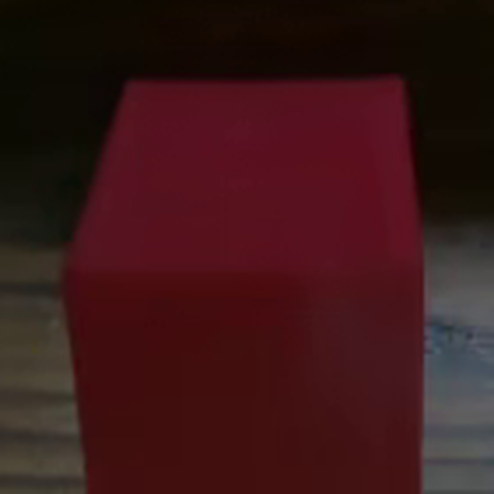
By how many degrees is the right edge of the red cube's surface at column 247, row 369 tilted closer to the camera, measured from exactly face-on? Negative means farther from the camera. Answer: 3
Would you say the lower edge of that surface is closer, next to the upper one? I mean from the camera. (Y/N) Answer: N
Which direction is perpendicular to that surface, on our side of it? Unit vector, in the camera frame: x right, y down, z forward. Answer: (-0.05, 0.54, -0.84)
